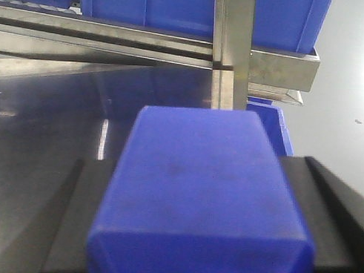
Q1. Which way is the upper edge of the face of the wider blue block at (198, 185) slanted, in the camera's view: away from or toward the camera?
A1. Away.

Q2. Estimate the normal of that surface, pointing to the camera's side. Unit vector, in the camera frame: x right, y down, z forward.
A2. (-0.02, -0.85, -0.52)

